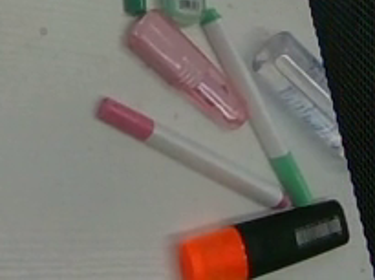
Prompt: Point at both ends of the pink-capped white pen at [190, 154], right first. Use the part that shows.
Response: [289, 206] and [98, 105]

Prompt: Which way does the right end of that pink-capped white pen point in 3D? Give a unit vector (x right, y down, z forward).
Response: [0.82, 0.40, 0.41]

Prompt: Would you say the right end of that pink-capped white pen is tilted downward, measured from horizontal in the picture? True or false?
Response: true

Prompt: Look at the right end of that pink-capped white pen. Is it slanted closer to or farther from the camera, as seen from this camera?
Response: farther from the camera

